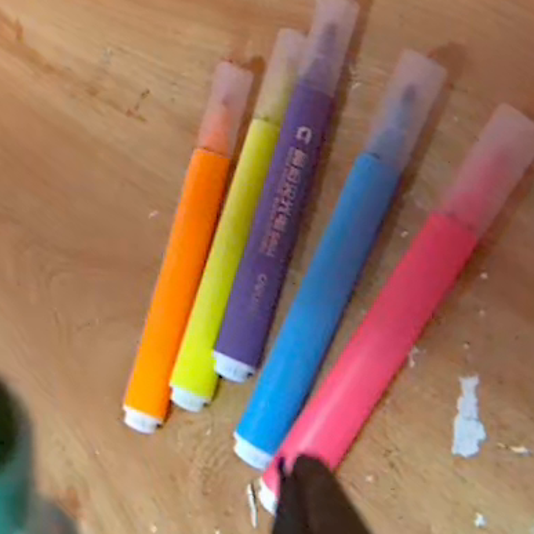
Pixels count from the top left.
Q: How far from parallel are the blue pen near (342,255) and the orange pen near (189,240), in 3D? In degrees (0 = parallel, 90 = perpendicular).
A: 15°
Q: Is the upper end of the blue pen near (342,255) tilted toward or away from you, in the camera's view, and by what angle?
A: 0°
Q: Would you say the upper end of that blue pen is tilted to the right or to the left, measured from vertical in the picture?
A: To the right
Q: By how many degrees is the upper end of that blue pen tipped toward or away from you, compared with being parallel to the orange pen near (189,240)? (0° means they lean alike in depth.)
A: Toward me by 9°
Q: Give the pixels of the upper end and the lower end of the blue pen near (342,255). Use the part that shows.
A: (429,57) and (249,464)
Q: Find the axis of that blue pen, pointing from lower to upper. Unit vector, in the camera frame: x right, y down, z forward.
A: (0.46, -0.89, -0.04)
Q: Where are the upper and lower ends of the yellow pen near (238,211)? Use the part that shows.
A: (293,28) and (179,406)
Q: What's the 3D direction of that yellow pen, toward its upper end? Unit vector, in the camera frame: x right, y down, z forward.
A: (0.32, -0.94, 0.10)
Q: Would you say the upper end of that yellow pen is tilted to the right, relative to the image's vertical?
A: Yes
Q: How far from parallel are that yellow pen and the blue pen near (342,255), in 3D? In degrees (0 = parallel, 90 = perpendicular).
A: 12°
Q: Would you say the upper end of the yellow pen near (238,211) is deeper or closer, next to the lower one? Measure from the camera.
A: Deeper
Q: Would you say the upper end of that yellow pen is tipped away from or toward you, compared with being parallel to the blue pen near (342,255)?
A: Away from me
